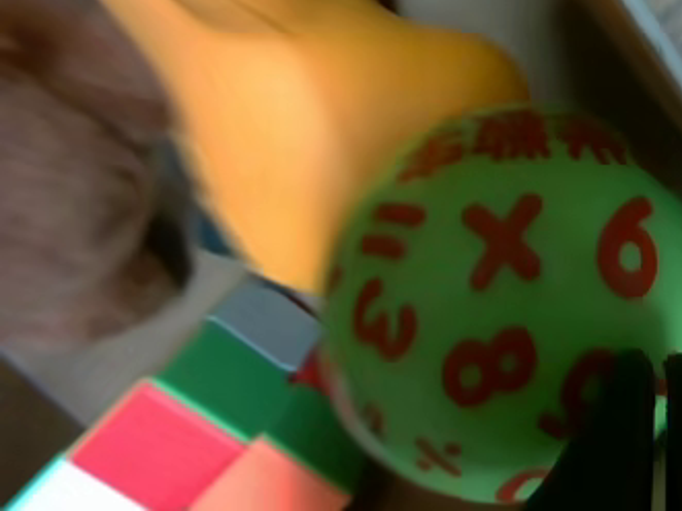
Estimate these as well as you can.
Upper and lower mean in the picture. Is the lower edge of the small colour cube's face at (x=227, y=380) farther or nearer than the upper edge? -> Nearer.
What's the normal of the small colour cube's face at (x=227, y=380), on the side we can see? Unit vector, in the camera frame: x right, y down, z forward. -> [0.44, -0.71, -0.55]
